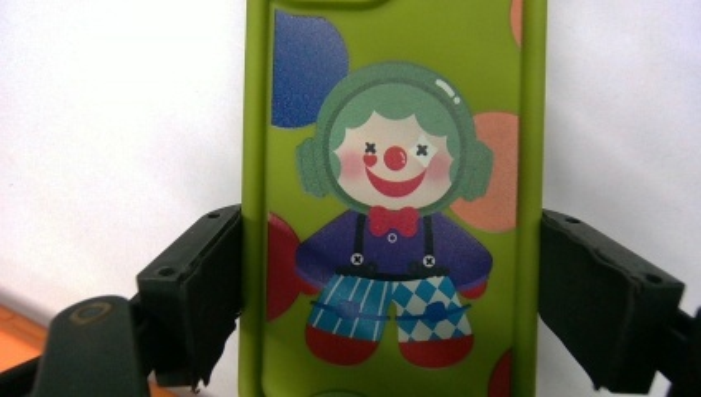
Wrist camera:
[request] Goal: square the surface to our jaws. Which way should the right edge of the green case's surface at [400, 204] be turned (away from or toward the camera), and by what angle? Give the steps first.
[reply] Normal (right, down, forward): (-0.02, 0.00, -1.00)
Line between the fingertips: (1.00, 0.01, 0.01)
Result: Turn it 2 degrees away from the camera
